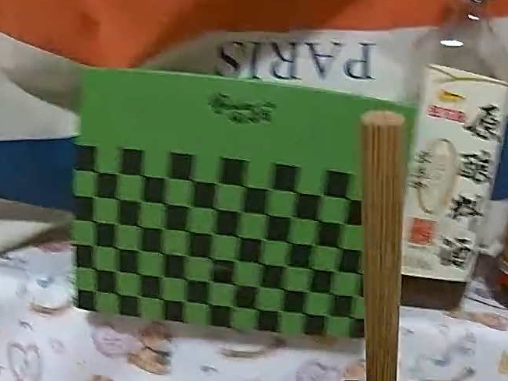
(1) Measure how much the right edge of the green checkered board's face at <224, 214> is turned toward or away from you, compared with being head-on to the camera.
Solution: 6 deg toward
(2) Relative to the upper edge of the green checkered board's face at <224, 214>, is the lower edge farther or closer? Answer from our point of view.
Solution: farther
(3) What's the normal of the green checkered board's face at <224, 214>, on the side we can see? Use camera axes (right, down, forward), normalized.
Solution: (-0.05, 0.20, -0.98)
